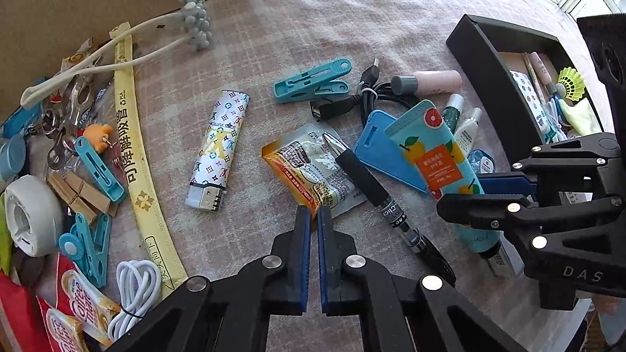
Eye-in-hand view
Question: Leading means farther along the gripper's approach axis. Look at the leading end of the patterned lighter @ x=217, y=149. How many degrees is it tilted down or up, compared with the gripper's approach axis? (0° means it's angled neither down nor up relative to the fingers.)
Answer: up by 53 degrees

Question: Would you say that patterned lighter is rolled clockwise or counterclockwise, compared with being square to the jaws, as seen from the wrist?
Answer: clockwise

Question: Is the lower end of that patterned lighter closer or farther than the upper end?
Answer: closer

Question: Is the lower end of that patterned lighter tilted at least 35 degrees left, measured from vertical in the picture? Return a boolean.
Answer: false

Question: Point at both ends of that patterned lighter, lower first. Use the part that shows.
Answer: x=201, y=210 and x=237, y=90

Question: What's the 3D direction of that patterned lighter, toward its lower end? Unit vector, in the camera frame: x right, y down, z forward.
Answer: [-0.15, 0.95, -0.26]

